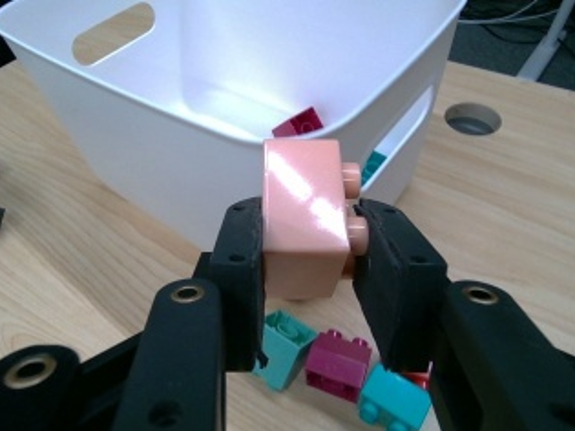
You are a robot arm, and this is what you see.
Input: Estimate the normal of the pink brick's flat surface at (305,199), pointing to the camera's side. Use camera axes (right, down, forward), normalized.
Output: x=-0.05, y=-0.47, z=-0.88
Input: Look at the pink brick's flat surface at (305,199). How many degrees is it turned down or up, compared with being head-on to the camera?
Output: Up by 30 degrees
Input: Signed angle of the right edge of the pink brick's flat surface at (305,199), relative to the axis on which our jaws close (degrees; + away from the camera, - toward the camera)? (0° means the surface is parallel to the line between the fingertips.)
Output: -5
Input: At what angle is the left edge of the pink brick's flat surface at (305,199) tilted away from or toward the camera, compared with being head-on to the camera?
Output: Away from the camera by 1 degree
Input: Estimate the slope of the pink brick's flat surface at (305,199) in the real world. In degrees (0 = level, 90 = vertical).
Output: 11 degrees
